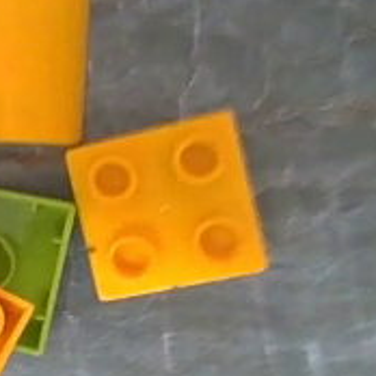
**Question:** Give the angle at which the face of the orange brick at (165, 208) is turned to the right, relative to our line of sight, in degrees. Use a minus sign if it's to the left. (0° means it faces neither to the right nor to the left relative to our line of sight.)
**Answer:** 3

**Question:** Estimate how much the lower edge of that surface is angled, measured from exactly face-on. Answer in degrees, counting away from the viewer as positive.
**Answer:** 3

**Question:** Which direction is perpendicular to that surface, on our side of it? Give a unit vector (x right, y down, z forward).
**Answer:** x=0.07, y=0.03, z=-1.00

